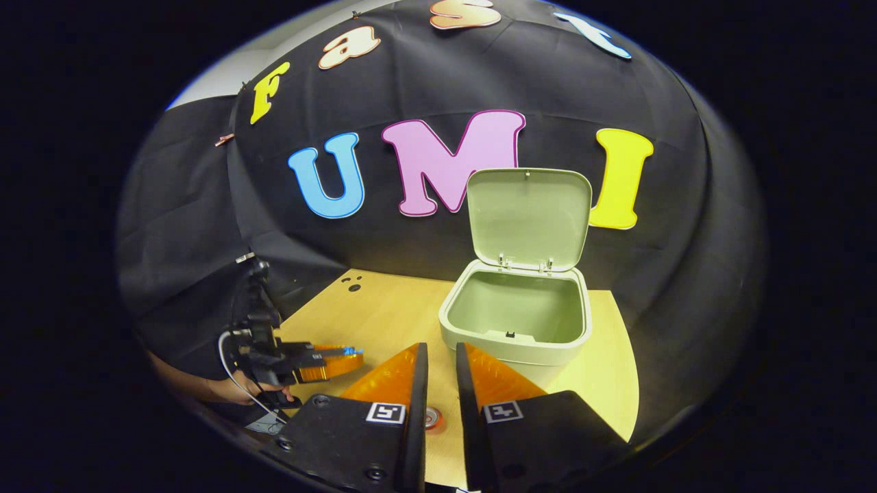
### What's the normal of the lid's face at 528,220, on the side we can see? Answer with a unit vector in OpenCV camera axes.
(-0.41, 0.55, -0.73)

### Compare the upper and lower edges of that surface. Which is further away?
Lower.

